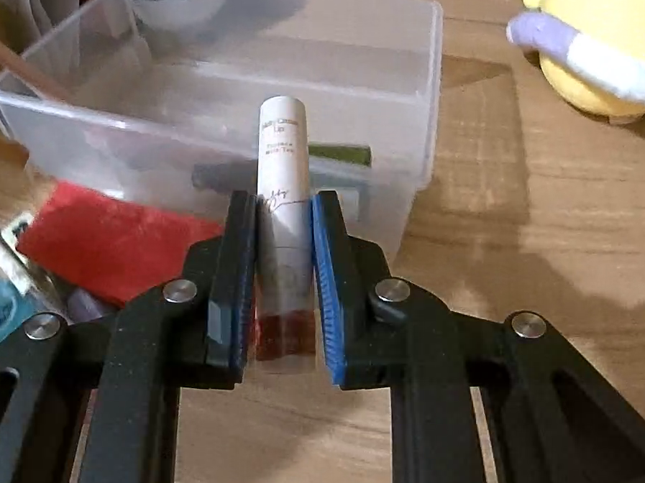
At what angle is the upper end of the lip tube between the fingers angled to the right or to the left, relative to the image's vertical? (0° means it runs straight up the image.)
0°
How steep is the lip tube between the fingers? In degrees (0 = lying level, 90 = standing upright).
15°
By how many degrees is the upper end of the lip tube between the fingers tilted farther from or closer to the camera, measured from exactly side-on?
22° farther
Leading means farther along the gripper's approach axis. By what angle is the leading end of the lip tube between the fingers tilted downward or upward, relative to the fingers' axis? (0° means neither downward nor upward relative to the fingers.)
37° up
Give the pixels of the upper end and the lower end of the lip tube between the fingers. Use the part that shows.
x=284, y=96 and x=283, y=371
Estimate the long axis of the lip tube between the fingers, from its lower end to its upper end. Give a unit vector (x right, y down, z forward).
(-0.04, -0.94, 0.33)
